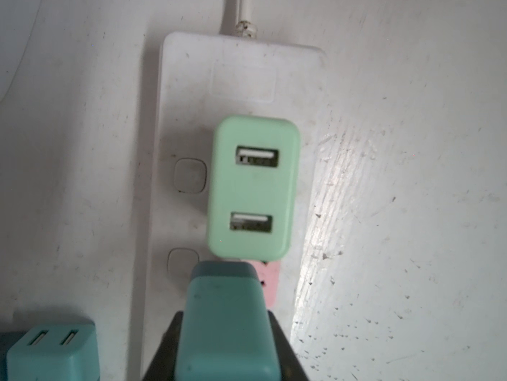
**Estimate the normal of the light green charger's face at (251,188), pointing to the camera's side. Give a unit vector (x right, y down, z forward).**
x=0.14, y=0.13, z=-0.98

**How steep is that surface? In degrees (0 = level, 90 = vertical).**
2 degrees

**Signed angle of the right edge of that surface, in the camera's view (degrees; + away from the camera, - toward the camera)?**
8

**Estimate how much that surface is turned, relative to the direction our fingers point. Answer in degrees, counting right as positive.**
1

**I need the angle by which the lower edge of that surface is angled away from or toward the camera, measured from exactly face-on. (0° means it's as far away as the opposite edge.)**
7 degrees away from the camera

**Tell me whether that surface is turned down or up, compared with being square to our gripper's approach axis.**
Up

